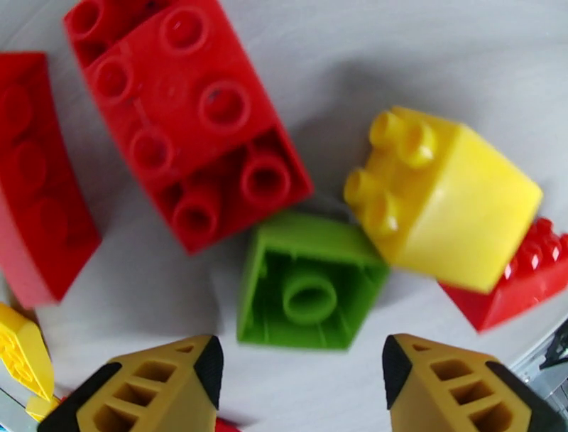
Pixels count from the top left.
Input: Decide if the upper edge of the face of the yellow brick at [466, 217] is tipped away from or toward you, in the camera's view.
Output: toward
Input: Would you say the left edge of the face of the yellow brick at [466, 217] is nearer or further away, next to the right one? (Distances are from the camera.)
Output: nearer
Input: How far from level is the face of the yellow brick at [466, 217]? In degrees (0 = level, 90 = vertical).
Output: 2 degrees
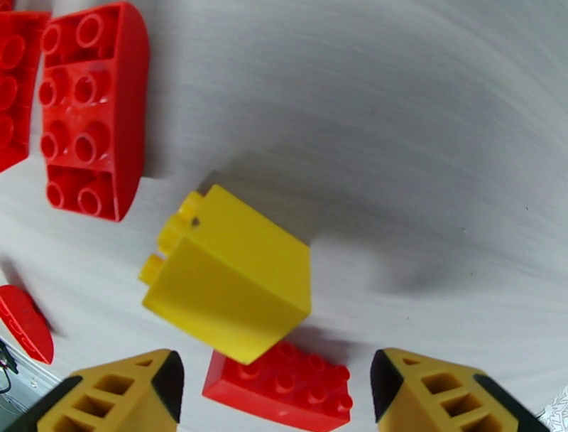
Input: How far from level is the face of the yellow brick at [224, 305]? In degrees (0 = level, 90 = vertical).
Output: 3 degrees
